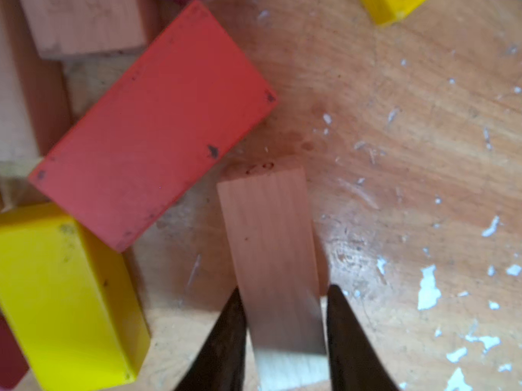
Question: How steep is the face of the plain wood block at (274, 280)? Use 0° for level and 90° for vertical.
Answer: 3°

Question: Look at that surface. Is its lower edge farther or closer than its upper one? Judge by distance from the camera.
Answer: farther

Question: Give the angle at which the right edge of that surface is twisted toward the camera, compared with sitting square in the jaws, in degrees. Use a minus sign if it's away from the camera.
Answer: -3

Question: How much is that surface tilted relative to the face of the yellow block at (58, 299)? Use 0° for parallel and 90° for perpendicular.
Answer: 3°

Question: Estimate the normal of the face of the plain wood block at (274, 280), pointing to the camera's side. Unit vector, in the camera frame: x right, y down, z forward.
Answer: [-0.04, 0.39, -0.92]

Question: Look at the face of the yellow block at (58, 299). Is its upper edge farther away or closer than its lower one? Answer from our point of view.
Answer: closer

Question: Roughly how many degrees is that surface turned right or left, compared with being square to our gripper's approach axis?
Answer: right by 5°

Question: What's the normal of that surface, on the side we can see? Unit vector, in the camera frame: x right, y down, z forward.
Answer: [0.00, 0.40, -0.91]

